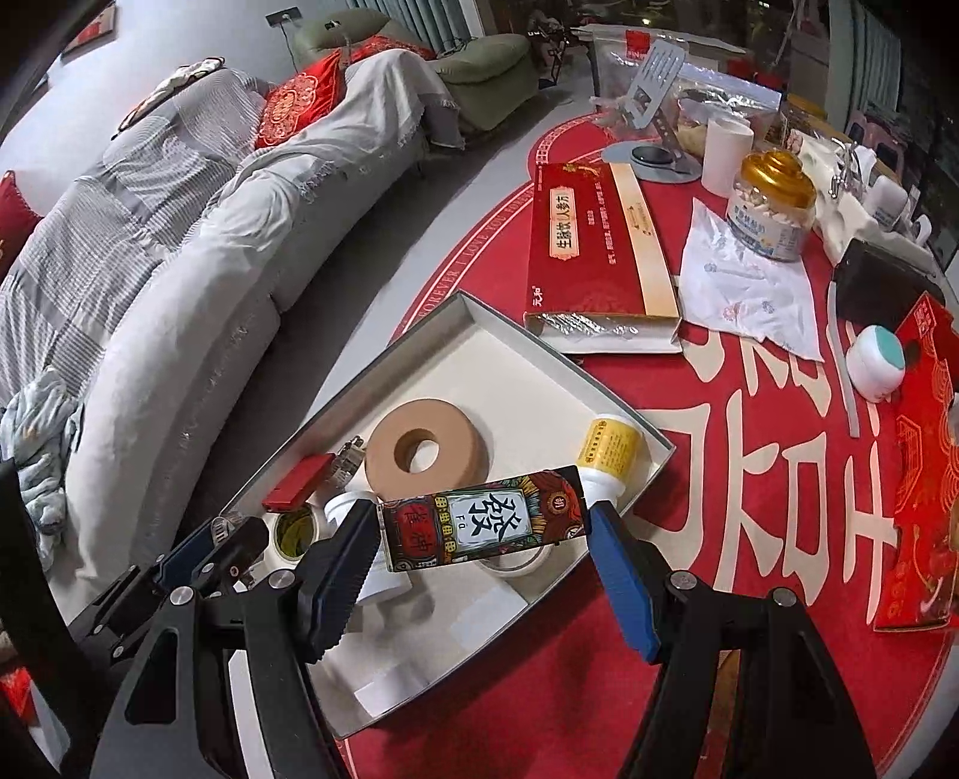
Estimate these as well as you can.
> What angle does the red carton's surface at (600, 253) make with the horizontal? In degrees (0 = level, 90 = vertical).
2 degrees.
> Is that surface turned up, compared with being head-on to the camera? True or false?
True.
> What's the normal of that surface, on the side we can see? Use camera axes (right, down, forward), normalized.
(-0.23, -0.50, -0.84)
